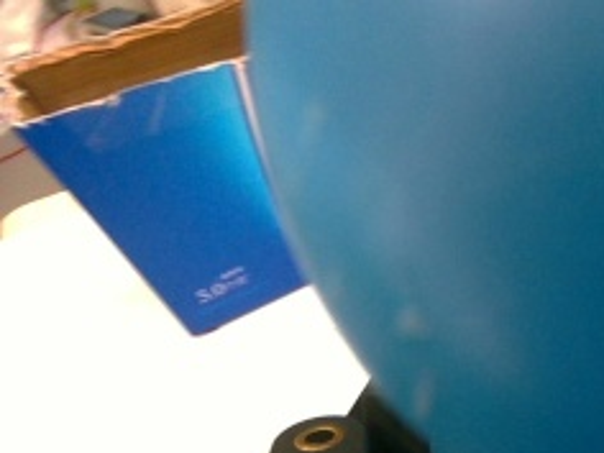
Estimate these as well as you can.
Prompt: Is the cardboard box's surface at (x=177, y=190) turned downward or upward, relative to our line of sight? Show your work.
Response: Normal (right, down, forward): x=0.26, y=0.52, z=-0.82
Result: Downward

